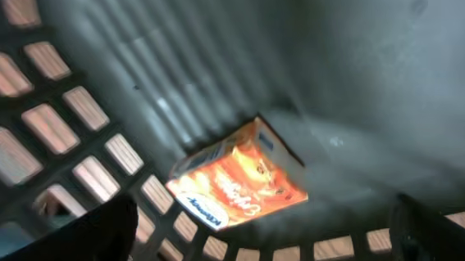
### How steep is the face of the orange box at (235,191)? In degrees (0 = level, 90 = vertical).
3°

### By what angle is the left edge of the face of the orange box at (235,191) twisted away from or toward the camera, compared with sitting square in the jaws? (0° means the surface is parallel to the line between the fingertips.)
Away by 9°

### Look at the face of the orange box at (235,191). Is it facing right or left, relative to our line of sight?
Left

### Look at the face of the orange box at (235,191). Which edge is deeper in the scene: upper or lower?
Lower

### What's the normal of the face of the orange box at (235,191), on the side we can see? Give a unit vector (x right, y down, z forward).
x=-0.24, y=0.48, z=-0.84

